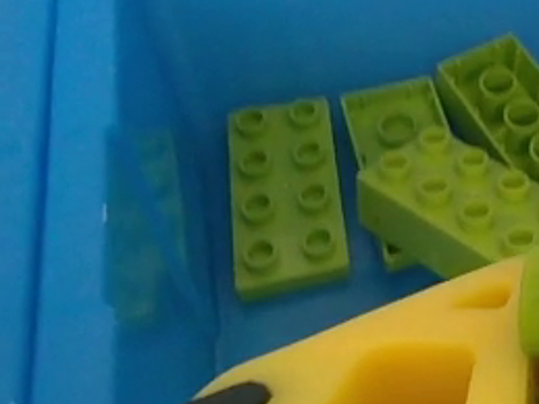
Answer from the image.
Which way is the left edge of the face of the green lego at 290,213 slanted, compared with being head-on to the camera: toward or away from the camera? Away
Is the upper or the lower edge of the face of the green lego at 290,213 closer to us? Lower
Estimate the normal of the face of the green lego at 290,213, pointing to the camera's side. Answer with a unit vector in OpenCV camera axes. x=-0.16, y=-0.47, z=-0.87
